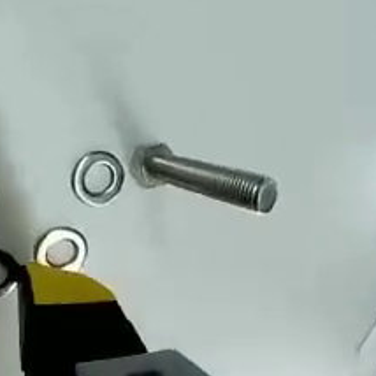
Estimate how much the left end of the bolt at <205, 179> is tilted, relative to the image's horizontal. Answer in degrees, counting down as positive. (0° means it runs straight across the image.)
-15
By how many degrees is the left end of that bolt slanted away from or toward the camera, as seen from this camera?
53° away from the camera
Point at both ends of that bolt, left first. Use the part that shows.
<133, 159> and <276, 197>
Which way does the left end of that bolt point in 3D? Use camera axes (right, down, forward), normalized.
(-0.58, -0.19, 0.79)
